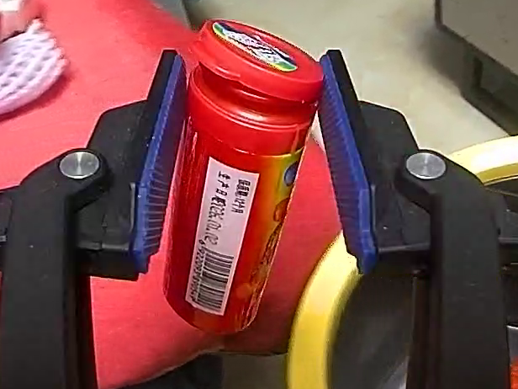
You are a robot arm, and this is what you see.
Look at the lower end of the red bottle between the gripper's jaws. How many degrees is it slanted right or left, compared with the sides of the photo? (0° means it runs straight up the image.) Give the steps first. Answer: Ends: lower <198, 329>; upper <270, 29>
Result: left by 14°
